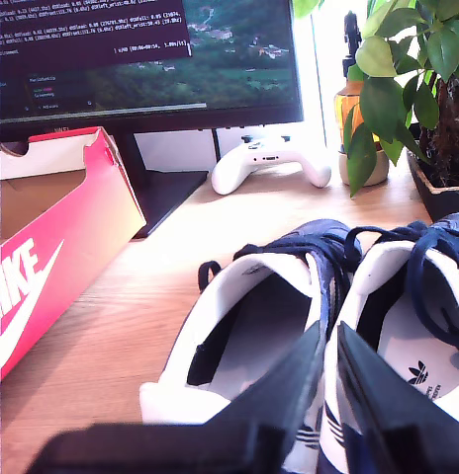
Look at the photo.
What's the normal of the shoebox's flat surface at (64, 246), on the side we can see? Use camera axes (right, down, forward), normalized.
x=0.95, y=0.01, z=-0.32

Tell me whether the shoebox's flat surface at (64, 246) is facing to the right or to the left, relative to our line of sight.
Right.

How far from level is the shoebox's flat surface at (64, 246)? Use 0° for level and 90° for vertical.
86°.

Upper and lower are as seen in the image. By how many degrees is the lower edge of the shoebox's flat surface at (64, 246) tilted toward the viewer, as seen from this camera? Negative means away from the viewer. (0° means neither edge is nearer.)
-2

